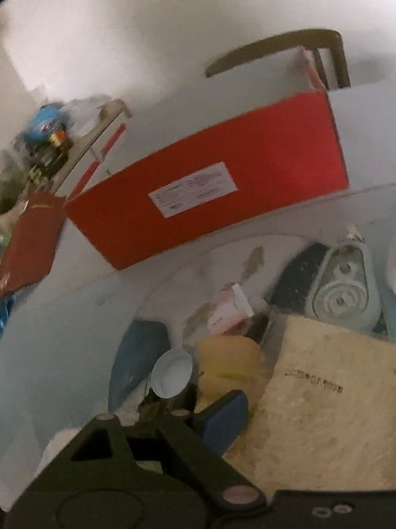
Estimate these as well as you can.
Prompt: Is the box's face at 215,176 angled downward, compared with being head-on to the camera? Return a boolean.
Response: true

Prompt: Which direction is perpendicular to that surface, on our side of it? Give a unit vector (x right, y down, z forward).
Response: (-0.06, 0.76, -0.65)

